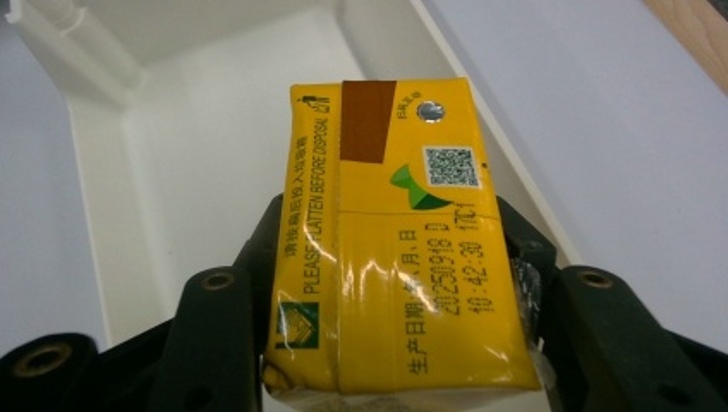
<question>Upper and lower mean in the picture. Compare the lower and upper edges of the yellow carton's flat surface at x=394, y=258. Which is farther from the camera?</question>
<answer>upper</answer>
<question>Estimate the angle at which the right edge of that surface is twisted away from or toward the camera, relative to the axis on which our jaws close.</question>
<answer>3 degrees toward</answer>
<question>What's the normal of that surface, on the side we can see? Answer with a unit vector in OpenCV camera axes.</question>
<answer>[-0.04, -0.44, -0.90]</answer>
